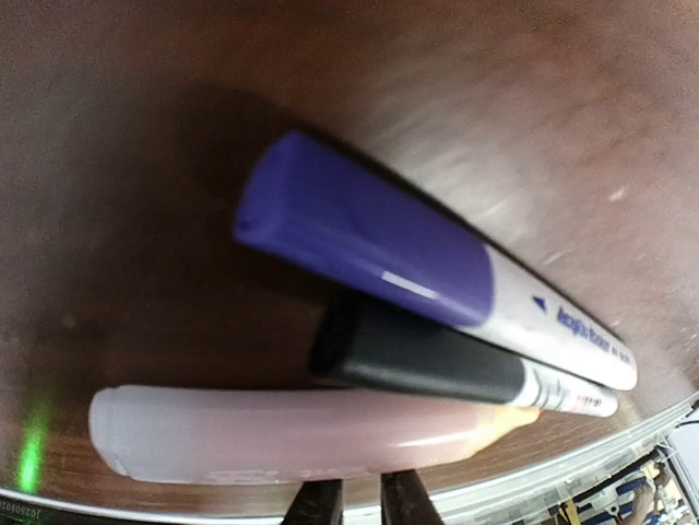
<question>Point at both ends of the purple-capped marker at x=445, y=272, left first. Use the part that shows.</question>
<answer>x=251, y=172 and x=636, y=382</answer>
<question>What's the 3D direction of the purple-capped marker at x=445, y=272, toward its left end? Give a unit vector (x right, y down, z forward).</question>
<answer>x=-0.81, y=-0.37, z=-0.45</answer>
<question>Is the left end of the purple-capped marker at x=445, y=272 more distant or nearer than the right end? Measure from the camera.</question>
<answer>Nearer</answer>
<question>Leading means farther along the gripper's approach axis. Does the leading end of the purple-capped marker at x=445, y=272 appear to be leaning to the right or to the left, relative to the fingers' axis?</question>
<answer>Right</answer>
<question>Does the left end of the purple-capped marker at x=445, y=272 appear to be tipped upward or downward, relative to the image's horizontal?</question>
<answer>Up</answer>
